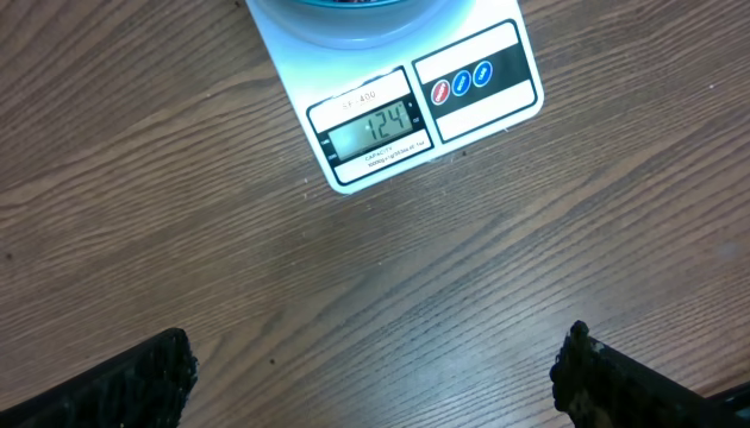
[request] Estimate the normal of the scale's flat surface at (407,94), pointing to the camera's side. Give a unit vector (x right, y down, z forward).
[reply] [0.02, 0.27, -0.96]
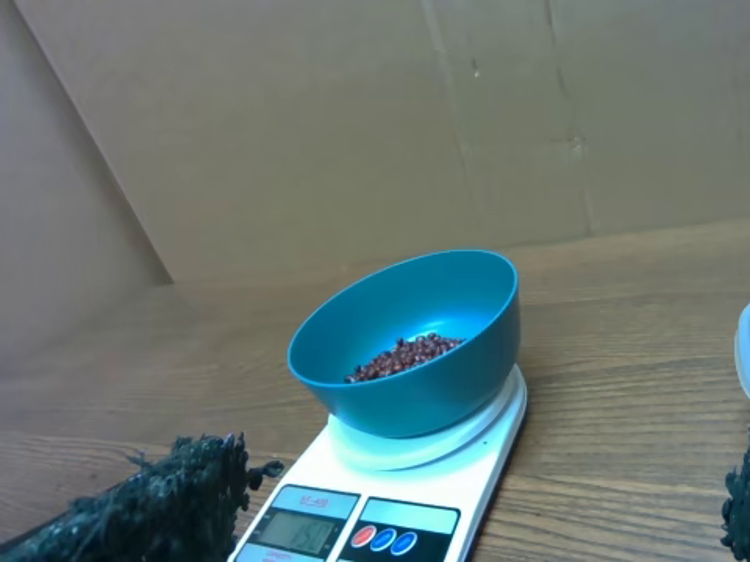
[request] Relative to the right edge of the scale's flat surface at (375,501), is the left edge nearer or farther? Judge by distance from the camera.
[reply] farther
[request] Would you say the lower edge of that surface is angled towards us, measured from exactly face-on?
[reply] yes
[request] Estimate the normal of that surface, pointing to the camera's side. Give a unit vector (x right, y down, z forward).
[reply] [-0.40, -0.81, -0.42]
